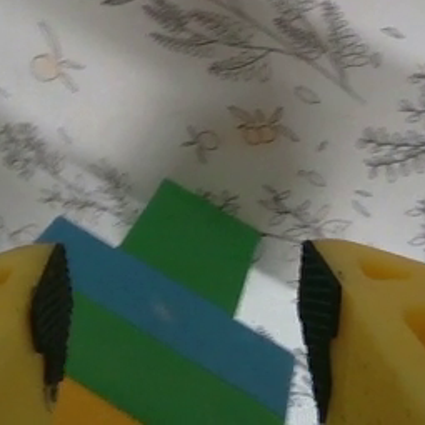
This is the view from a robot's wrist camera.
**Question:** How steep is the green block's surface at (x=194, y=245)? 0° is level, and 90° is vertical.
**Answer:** 84 degrees

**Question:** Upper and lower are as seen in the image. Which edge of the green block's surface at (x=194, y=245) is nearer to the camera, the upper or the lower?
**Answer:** the lower edge

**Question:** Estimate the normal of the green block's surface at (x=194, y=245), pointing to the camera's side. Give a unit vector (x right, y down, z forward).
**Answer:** (0.42, -0.68, -0.60)

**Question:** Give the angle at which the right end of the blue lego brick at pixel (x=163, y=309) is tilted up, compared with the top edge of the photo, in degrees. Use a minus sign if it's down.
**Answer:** -33

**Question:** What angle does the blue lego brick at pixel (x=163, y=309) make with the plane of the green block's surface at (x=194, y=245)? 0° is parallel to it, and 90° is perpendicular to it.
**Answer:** 1 degree

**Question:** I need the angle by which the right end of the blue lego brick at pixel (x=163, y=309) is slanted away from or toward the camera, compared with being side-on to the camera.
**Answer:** 1 degree away from the camera

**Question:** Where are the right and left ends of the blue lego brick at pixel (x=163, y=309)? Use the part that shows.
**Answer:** (x=293, y=392) and (x=43, y=232)

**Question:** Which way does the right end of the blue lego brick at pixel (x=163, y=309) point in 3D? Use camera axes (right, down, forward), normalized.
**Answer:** (0.87, 0.50, 0.01)

